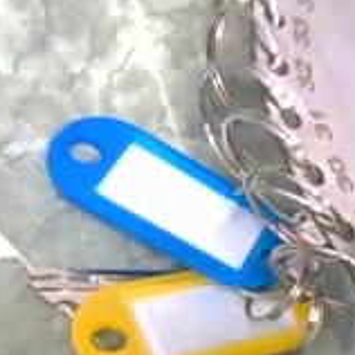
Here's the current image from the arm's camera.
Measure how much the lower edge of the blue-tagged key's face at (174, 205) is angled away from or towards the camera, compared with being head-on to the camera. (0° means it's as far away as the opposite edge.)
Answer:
20 degrees towards.
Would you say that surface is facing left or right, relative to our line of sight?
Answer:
Right.
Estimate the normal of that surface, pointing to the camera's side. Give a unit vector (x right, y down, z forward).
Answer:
[0.16, -0.36, -0.92]
